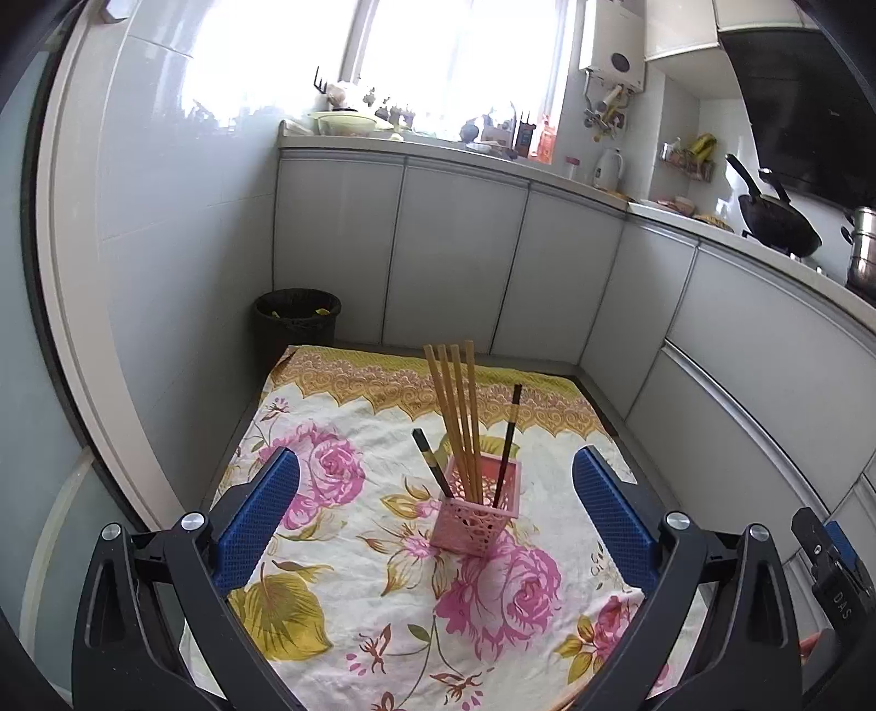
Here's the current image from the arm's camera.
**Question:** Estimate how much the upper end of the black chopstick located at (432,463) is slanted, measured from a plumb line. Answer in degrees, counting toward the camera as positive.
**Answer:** 10

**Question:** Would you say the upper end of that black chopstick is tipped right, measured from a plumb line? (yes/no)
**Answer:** No

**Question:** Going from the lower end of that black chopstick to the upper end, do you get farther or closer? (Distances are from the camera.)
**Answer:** Closer

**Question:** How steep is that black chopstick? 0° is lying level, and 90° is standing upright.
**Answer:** 63°

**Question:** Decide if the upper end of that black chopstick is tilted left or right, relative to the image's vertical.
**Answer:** Left

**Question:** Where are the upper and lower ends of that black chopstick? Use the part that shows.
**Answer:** (414,428) and (451,498)

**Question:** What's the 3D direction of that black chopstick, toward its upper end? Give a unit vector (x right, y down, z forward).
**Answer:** [-0.29, -0.79, -0.54]

